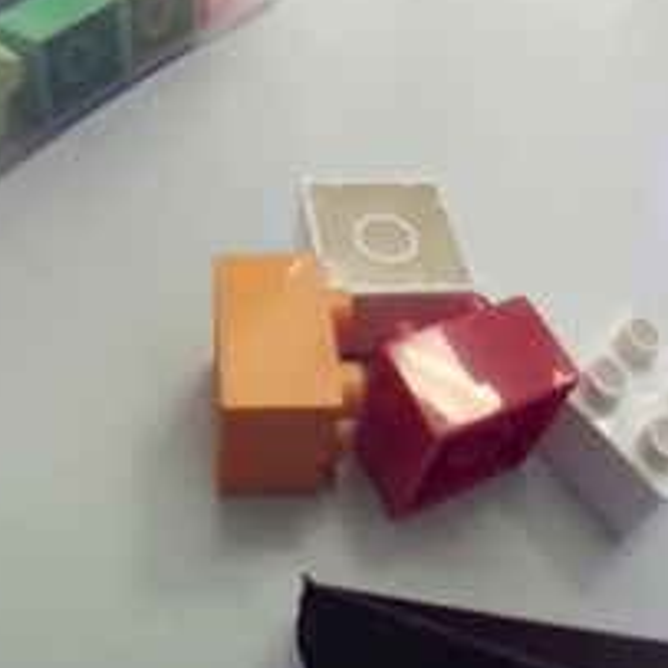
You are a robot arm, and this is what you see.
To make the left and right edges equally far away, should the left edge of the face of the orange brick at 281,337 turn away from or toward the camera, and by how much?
Turn it away from the camera by 7°

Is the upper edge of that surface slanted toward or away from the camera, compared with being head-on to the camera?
Away

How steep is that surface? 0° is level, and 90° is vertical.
2°

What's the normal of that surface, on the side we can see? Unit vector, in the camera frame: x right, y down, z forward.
x=0.16, y=-0.60, z=-0.79

